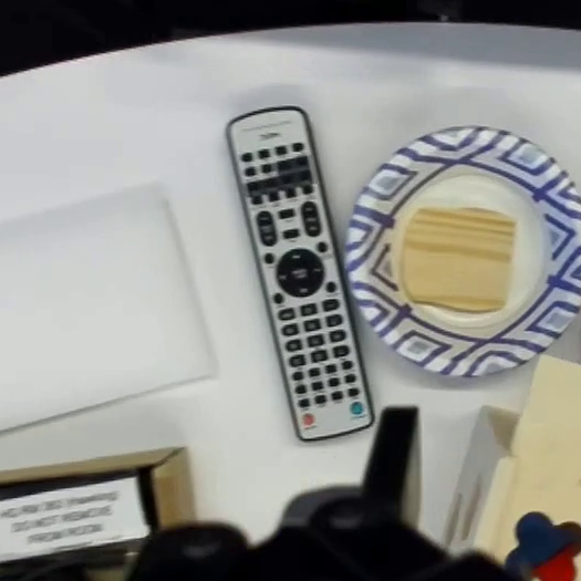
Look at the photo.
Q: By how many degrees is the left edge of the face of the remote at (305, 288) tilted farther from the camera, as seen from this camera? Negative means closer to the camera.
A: 9
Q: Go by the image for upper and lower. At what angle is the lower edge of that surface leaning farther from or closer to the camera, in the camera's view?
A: 0°
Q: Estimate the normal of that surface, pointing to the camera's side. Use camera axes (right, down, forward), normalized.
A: [-0.17, 0.01, -0.99]
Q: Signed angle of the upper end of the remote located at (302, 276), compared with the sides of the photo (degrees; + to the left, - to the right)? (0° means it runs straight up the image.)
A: 14
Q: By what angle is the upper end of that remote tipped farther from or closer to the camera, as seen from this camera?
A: farther from the camera by 3°
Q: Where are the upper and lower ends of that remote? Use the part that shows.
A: (261, 109) and (340, 435)
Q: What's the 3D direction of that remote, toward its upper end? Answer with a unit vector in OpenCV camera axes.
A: [-0.23, -0.97, 0.03]
